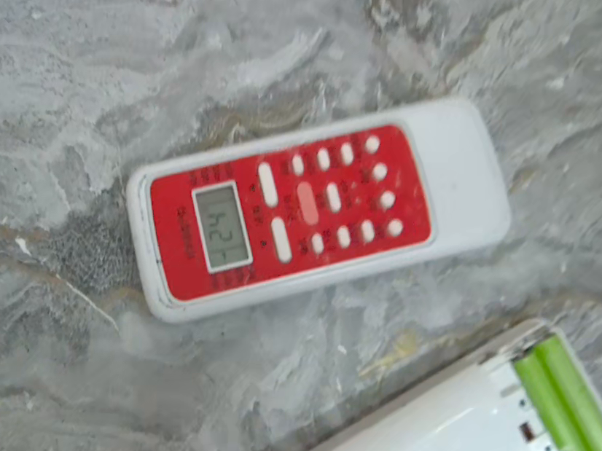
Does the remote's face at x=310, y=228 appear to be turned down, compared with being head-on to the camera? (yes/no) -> No
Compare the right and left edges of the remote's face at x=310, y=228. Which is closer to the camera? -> Left
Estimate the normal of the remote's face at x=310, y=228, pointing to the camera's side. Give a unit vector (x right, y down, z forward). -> x=0.16, y=-0.22, z=-0.96
